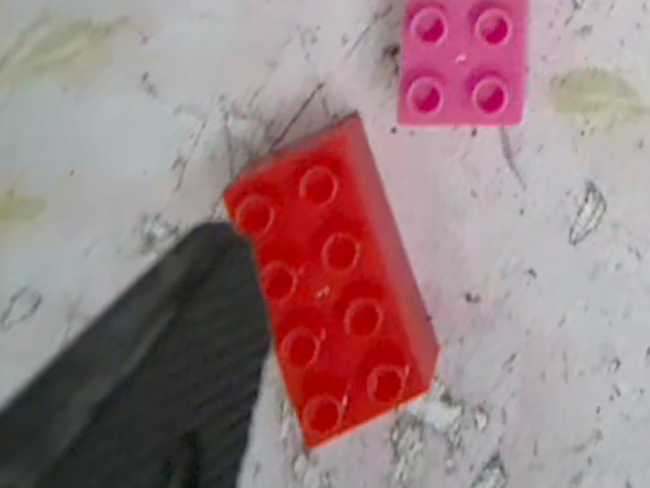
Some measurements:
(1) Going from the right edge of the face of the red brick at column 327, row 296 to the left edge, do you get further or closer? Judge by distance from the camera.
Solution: Further
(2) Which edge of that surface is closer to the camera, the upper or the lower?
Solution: The upper edge
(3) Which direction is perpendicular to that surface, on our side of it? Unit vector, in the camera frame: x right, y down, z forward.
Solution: x=-0.25, y=0.36, z=-0.90
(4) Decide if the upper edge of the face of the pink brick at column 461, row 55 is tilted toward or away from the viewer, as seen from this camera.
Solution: Toward the viewer
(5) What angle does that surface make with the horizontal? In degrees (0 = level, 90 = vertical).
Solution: 2°
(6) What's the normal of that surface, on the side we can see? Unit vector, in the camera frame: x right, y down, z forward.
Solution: x=-0.18, y=0.33, z=-0.93
